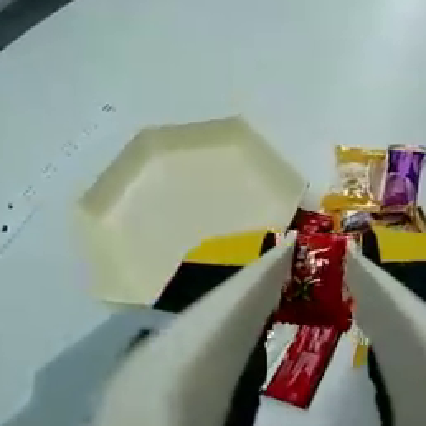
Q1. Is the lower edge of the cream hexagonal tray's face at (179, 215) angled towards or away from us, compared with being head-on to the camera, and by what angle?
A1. Towards us by 33°.

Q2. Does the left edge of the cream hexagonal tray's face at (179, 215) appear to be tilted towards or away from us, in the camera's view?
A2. Away from us.

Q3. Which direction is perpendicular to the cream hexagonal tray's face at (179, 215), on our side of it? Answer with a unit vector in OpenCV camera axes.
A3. (-0.28, -0.51, -0.82)

